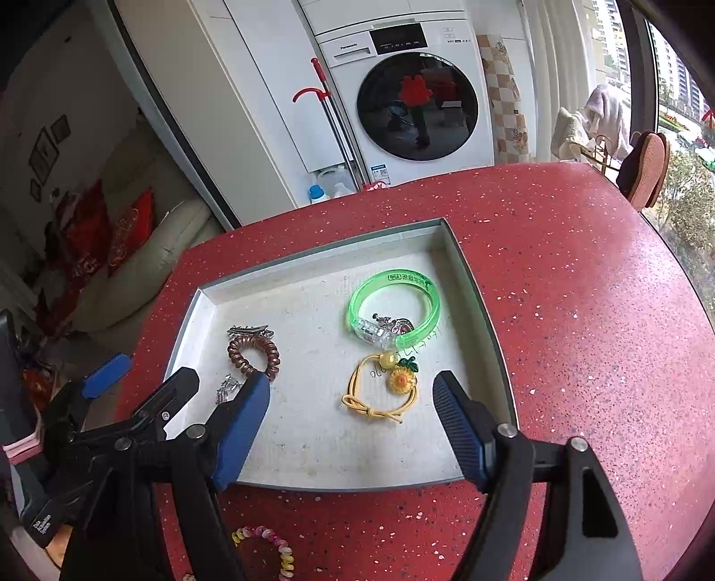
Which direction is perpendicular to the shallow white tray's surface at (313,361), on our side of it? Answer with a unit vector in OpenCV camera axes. (-0.30, -0.63, -0.72)
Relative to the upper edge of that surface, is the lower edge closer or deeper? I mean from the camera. closer
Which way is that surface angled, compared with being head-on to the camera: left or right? left
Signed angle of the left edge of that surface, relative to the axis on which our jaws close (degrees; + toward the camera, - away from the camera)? -19
